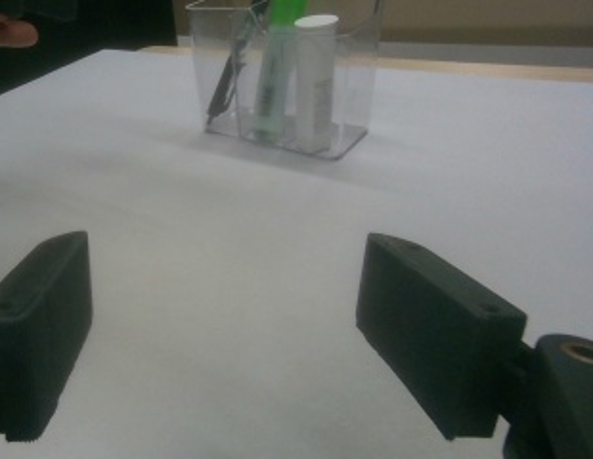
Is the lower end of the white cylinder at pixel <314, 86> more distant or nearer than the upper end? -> more distant
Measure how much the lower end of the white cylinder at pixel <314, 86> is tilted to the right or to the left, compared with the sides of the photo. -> left by 3°
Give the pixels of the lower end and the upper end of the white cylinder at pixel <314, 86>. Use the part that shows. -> <311, 152> and <317, 15>
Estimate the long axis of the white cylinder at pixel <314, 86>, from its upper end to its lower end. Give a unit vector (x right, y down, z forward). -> x=-0.02, y=0.75, z=0.66
